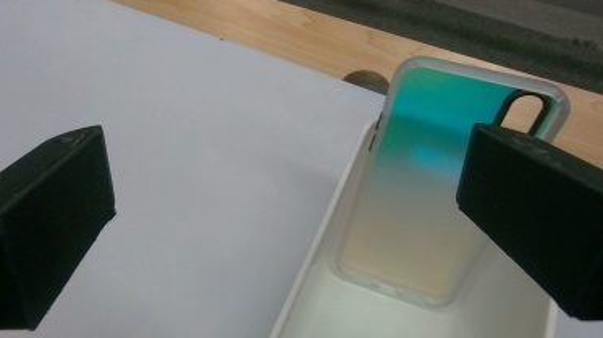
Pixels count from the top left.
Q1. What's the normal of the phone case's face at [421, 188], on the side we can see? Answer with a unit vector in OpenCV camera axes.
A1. x=-0.25, y=0.49, z=-0.83

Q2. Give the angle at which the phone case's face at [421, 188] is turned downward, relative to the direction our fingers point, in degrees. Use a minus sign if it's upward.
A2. 10

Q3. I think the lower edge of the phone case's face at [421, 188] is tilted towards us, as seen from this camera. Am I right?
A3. No

